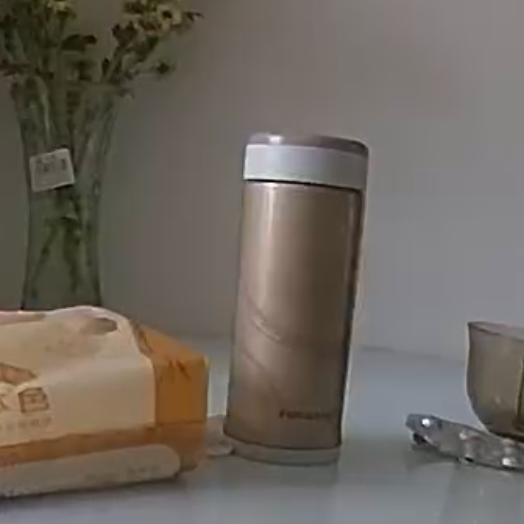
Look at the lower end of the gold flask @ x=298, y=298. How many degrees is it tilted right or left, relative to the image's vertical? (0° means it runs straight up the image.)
Left by 3°.
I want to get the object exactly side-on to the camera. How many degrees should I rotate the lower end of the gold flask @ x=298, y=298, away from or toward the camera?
Turn it toward the camera by 4°.
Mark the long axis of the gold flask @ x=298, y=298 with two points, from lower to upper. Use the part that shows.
x=290, y=464 and x=305, y=134
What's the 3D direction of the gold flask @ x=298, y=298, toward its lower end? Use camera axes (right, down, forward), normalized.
x=-0.04, y=1.00, z=0.03
